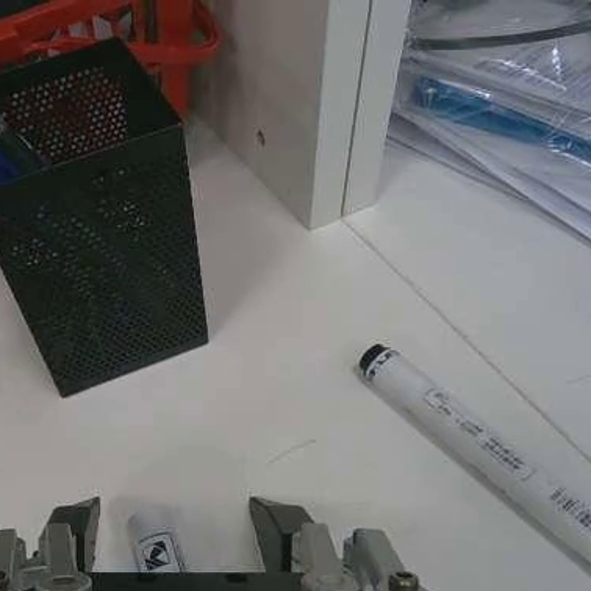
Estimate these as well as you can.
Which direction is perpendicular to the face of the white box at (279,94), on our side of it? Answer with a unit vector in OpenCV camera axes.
(-0.84, 0.39, -0.39)
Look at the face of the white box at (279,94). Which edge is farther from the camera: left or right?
the left edge
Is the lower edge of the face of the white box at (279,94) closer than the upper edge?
no
